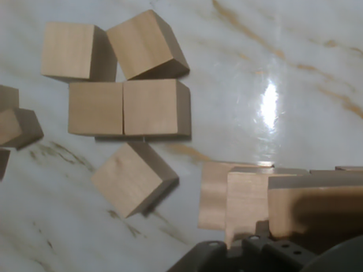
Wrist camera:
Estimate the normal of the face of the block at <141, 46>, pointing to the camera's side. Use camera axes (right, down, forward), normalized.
x=-0.30, y=-0.05, z=-0.95
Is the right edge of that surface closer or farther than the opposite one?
Closer.
